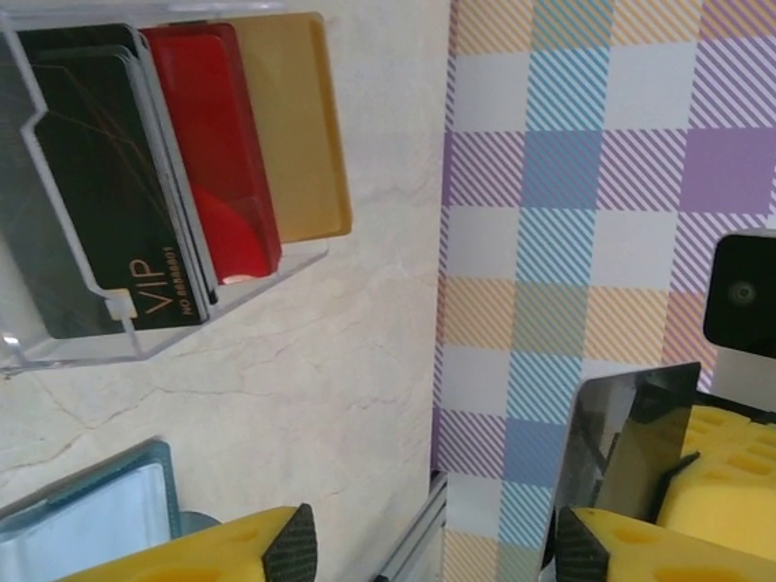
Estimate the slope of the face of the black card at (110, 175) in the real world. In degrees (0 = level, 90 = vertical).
62 deg
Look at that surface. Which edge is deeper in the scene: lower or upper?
lower
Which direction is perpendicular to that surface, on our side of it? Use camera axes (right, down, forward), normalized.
(0.08, 0.37, -0.93)
